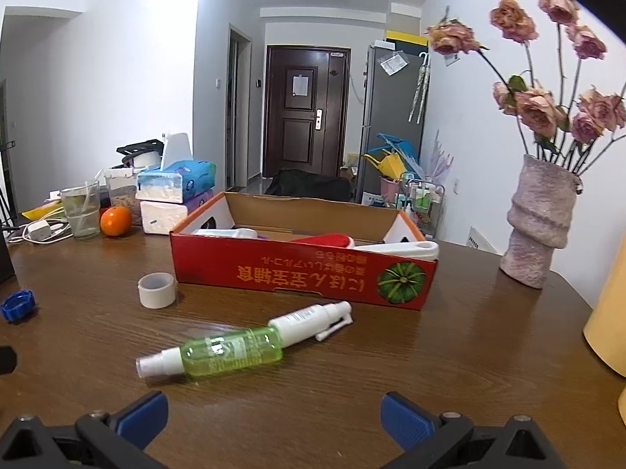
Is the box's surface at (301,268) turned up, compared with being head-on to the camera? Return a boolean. false
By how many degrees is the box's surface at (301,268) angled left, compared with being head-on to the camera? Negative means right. 6
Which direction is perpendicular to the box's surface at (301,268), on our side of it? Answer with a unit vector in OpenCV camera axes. (-0.05, 0.39, -0.92)
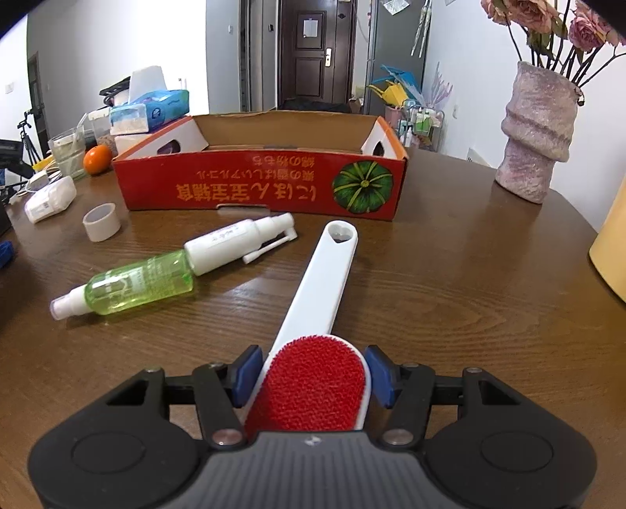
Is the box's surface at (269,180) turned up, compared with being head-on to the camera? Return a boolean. false
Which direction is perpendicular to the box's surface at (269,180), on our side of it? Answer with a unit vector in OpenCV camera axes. (-0.09, 0.65, -0.75)
